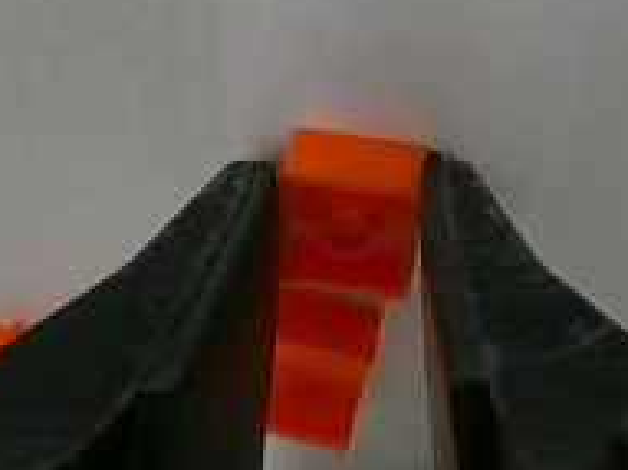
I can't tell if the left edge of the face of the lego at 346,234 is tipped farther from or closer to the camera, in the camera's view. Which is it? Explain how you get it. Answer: Normal (right, down, forward): x=-0.17, y=0.54, z=-0.83
Result: farther
